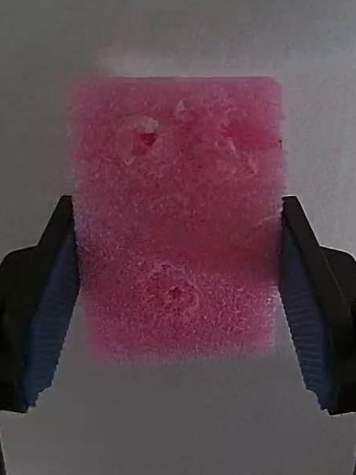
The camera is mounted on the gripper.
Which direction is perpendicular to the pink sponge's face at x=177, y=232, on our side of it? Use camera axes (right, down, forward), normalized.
[0.05, 0.36, -0.93]
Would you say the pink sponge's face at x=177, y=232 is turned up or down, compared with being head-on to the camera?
Down
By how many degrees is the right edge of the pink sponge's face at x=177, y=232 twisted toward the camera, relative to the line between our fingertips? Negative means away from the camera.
-2
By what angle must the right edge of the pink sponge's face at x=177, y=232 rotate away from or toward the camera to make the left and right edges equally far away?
Turn it toward the camera by 3°
